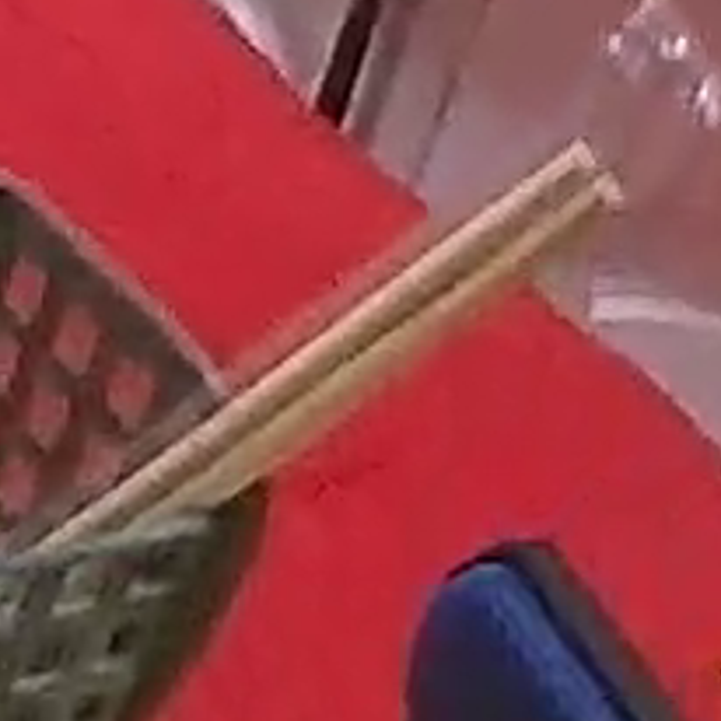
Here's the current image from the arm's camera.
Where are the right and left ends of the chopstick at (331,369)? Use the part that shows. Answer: (604,163) and (50,564)
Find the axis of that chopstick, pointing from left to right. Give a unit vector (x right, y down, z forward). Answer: (0.76, -0.53, -0.38)
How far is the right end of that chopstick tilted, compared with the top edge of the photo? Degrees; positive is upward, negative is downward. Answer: 36
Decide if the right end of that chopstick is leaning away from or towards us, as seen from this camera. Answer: Towards us
